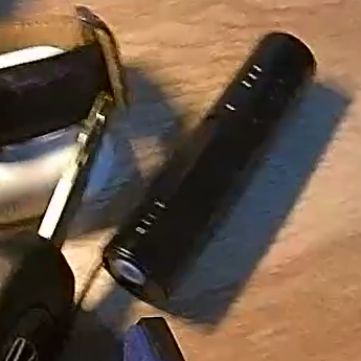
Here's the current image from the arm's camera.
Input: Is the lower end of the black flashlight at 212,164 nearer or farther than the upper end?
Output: nearer
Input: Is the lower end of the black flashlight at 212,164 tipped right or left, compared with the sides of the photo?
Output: left
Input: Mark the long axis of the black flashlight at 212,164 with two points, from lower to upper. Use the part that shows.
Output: 123,289 and 295,36
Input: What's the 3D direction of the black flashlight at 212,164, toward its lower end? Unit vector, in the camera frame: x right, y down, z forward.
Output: [-0.52, 0.72, -0.45]
